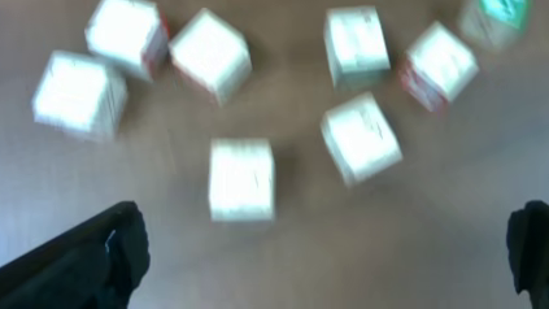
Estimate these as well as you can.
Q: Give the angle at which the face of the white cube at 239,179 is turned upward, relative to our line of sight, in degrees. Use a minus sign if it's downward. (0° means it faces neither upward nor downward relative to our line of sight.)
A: 5
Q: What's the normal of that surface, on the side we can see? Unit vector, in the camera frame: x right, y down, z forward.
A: (-0.04, -0.14, -0.99)
